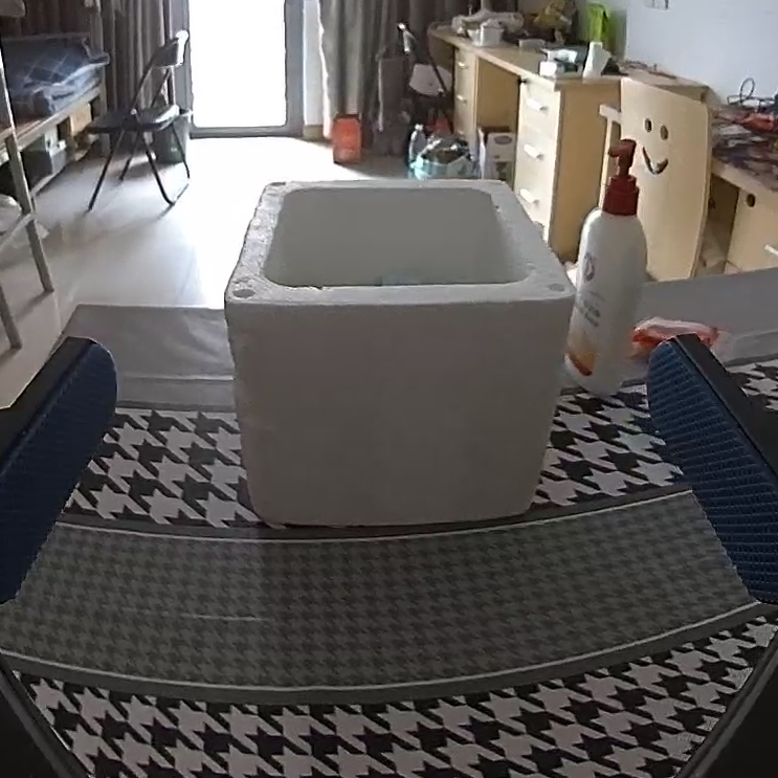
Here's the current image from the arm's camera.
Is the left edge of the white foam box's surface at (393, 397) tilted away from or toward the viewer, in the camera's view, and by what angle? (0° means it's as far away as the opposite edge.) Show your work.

Normal (right, down, forward): [0.06, 0.61, -0.79]
Result: toward by 5°

